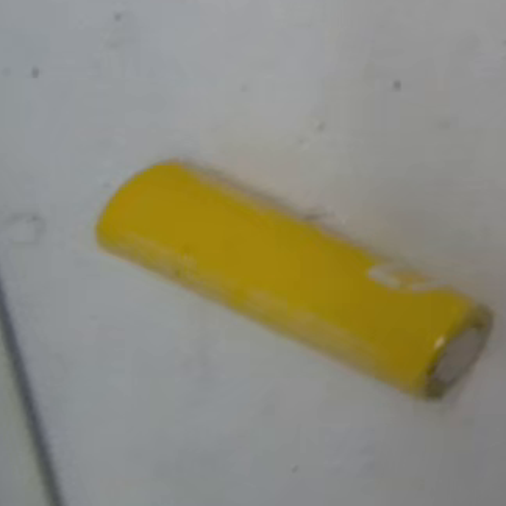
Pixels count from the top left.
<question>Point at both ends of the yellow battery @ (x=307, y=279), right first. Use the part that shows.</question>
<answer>(x=472, y=364) and (x=123, y=185)</answer>
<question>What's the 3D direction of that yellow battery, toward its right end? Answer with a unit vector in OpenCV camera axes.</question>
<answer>[0.69, 0.48, -0.53]</answer>
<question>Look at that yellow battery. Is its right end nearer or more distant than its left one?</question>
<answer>Nearer.</answer>
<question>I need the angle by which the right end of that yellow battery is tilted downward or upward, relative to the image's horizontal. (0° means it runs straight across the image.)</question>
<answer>Downward by 27 degrees.</answer>
